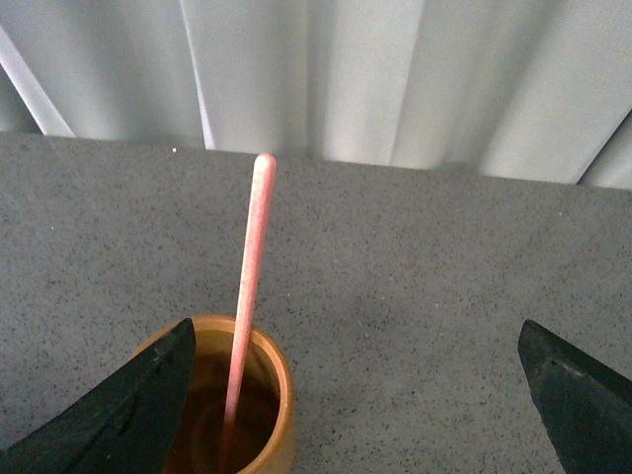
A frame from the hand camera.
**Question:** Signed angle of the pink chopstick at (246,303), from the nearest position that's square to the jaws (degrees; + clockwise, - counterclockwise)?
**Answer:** 10

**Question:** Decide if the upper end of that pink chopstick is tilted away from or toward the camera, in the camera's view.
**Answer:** toward

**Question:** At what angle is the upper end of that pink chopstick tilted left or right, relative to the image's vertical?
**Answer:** 8 degrees right

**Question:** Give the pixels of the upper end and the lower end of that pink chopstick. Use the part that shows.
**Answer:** (268,154) and (221,473)

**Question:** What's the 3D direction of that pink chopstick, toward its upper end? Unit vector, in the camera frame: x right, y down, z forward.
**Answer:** [0.20, -0.89, -0.41]

